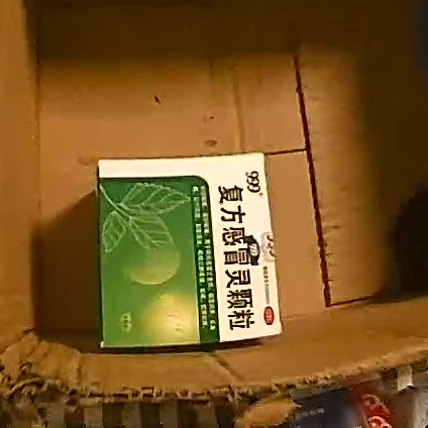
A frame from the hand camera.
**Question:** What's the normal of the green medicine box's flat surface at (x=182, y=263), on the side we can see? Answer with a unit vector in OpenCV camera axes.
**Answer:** [0.04, -0.19, -0.98]

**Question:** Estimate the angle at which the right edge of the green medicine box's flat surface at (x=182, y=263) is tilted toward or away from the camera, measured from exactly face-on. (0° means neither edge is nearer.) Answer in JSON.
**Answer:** {"direction": "none", "degrees": 0}

